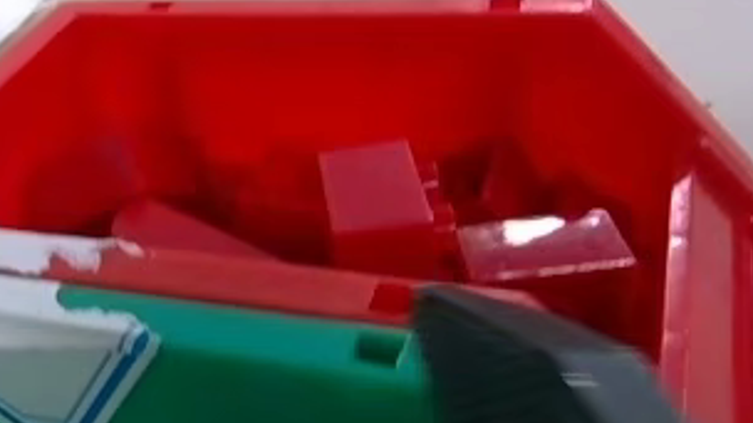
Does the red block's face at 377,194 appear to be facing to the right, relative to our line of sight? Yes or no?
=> No
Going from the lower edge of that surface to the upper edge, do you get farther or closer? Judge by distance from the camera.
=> Farther
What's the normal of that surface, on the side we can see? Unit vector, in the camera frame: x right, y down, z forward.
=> [-0.10, -0.84, -0.53]
